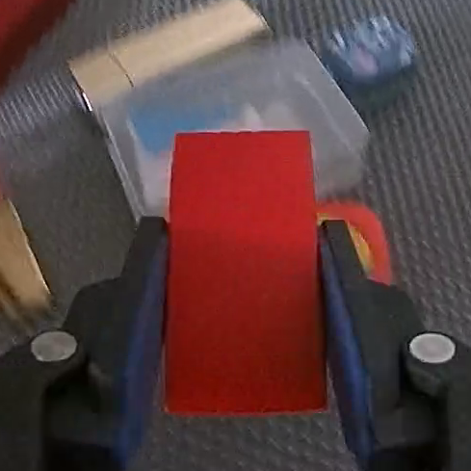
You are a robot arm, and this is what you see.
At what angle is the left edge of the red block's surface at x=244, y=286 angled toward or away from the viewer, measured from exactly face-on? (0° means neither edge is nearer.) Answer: 1° away from the viewer
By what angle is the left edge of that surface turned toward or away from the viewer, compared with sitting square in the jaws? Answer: 1° away from the viewer
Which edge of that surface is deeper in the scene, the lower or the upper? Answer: The upper edge
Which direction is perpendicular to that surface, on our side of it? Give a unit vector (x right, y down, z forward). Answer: [-0.03, -0.31, -0.95]
